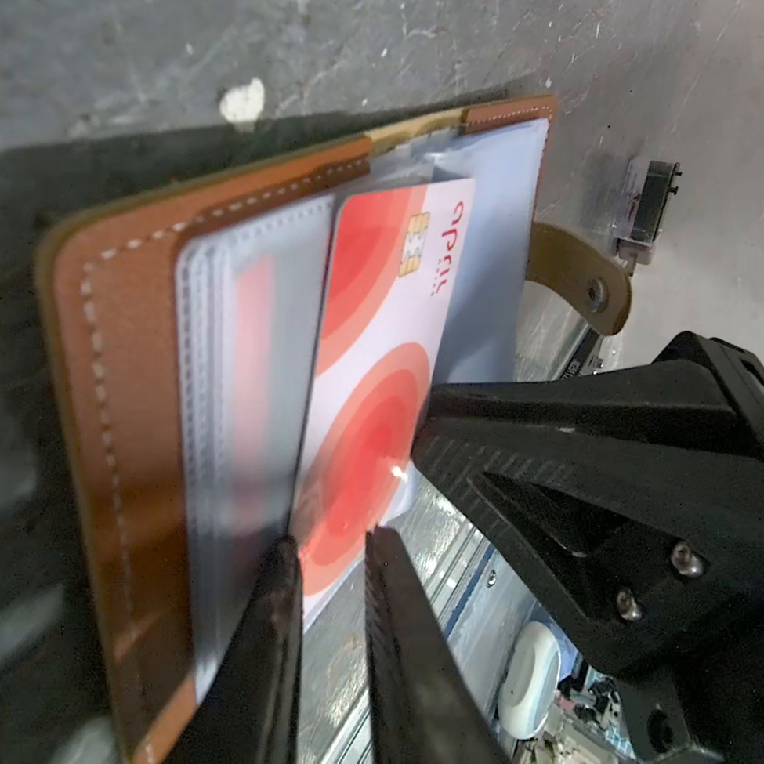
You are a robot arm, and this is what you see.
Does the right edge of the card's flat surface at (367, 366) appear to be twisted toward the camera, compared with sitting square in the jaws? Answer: no
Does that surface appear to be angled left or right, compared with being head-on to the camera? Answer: right
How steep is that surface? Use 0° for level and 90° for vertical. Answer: 2 deg
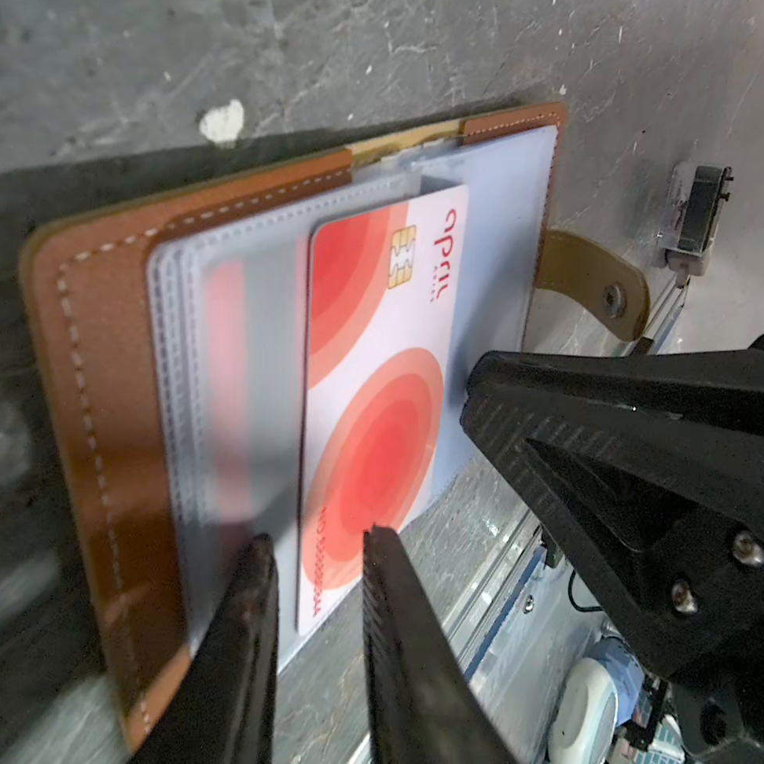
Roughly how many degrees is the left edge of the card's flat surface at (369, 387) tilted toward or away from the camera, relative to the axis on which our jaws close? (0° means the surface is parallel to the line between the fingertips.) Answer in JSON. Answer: {"direction": "toward", "degrees": 47}
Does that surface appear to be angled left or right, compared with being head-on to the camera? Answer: right
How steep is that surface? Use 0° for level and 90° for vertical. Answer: 1 deg
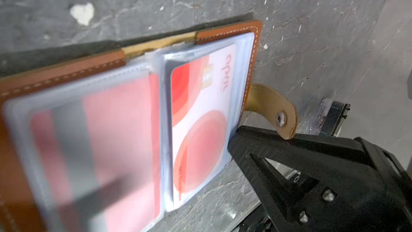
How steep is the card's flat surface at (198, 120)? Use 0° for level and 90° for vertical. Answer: 2 deg
